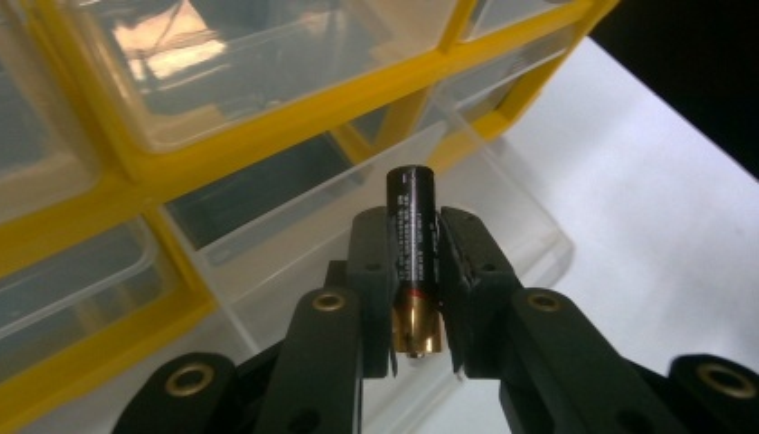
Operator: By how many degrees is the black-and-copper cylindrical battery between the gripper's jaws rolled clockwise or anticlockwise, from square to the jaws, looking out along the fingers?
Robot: 0°
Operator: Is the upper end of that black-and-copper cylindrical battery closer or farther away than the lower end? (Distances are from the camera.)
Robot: farther away
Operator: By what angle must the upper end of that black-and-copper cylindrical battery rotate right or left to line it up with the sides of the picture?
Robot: turn it 2° right
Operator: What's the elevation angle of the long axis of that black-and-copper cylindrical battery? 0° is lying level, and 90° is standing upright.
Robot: 7°
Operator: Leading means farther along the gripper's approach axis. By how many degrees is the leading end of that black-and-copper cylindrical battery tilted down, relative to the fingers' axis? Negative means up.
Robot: -52
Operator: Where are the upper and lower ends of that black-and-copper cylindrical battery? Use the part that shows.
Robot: (412, 166) and (419, 357)
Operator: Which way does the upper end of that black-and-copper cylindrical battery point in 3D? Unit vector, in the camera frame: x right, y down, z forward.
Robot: (0.00, -0.94, 0.35)
